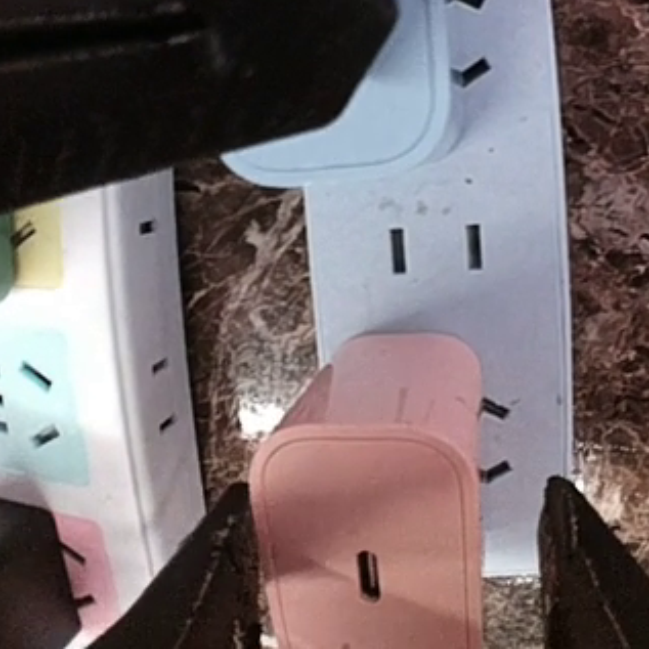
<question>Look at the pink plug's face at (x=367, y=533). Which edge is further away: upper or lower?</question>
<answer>Lower</answer>
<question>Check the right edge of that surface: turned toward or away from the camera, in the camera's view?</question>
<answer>Toward</answer>
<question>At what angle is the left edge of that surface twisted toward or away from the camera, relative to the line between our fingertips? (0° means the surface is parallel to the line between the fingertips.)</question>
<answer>Away by 8 degrees</answer>
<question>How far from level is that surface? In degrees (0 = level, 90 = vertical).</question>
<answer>2 degrees</answer>
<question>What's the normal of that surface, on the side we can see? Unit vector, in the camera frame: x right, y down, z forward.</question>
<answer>x=-0.24, y=0.27, z=-0.93</answer>
